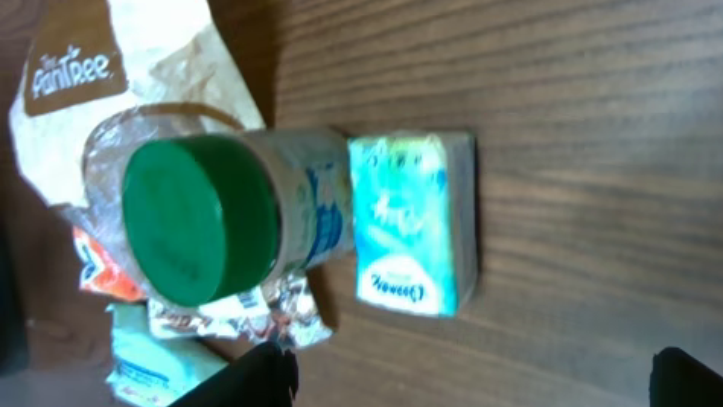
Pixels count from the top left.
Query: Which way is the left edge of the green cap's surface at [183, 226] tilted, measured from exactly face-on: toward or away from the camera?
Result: away from the camera
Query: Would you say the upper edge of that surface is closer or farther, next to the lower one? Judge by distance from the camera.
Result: closer
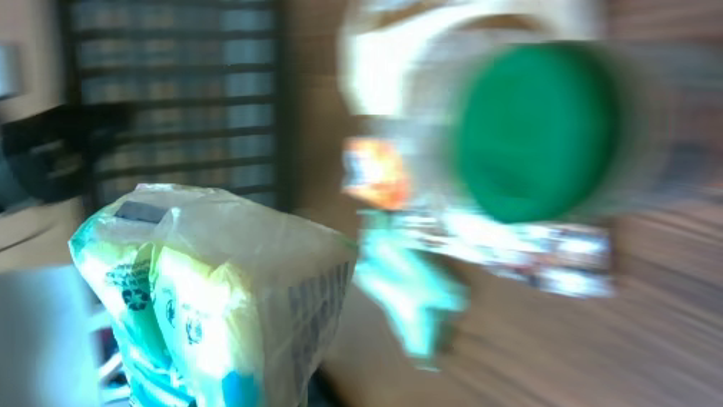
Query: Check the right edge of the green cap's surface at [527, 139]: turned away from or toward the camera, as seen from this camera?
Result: toward the camera
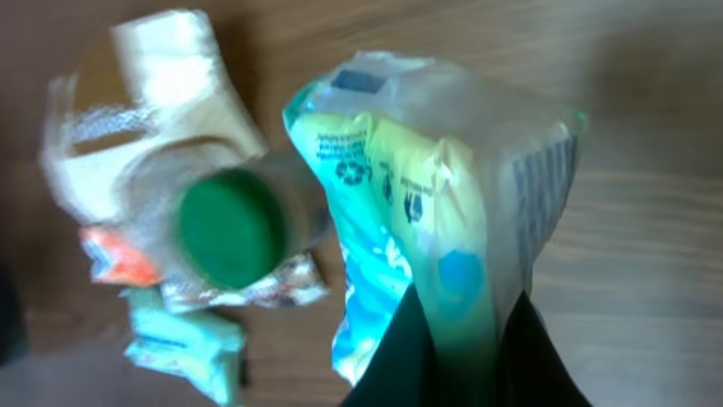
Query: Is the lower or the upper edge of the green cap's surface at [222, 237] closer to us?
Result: the upper edge
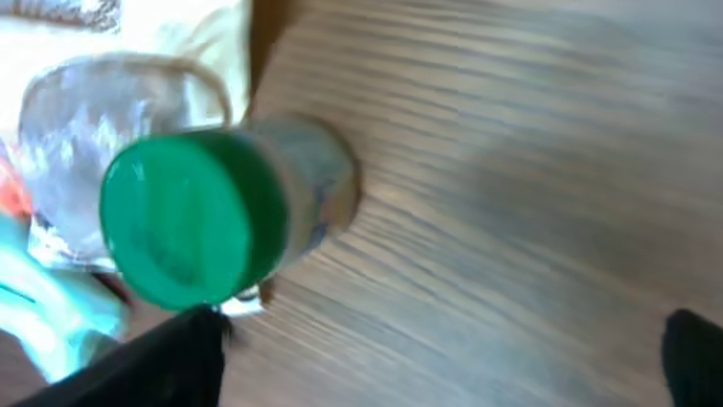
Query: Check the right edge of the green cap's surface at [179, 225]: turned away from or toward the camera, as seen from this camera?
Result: toward the camera
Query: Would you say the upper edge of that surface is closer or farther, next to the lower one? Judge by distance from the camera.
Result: closer
